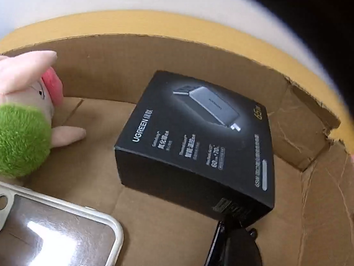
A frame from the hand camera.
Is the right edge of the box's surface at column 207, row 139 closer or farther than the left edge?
Farther.
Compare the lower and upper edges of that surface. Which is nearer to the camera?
Lower.
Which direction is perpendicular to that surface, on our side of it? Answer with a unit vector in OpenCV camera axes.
x=0.14, y=-0.67, z=-0.73
